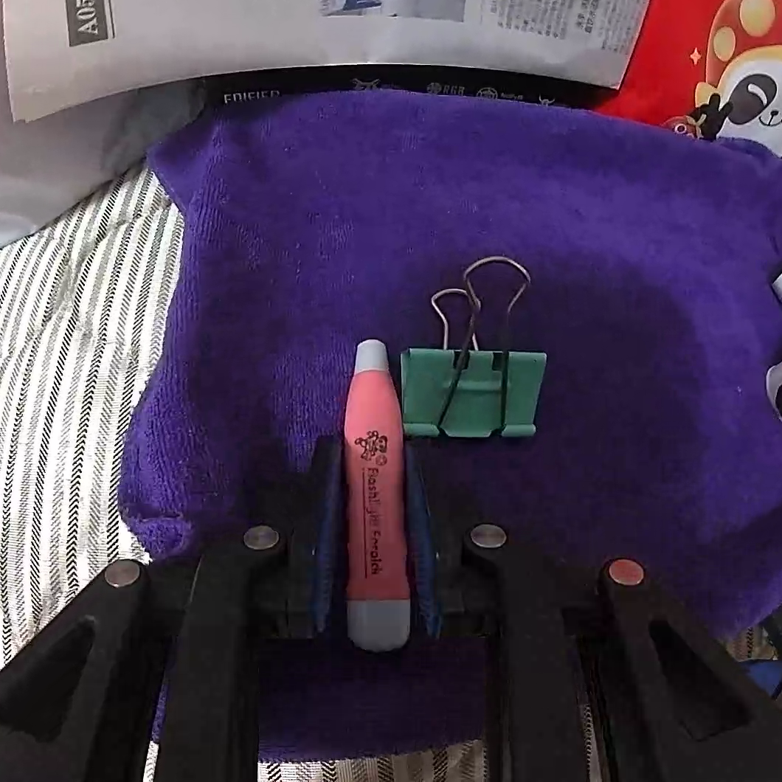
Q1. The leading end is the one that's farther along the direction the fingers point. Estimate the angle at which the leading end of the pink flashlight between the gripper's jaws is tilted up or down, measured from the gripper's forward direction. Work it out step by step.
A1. Ends: upper (x=369, y=339); lower (x=381, y=651)
Axis, lower to upper (right, down, forward): (-0.05, -0.90, 0.42)
Fingers: (-0.05, -0.38, 0.92)
Result: 42° up.

